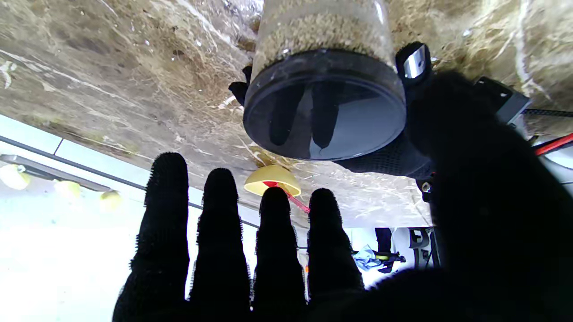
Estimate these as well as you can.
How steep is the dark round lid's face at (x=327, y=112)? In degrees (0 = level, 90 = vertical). 7 degrees
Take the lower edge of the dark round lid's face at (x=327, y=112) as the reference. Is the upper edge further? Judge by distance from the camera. No
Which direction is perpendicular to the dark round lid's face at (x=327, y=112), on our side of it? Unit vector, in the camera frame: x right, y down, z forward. x=-0.03, y=0.85, z=-0.52
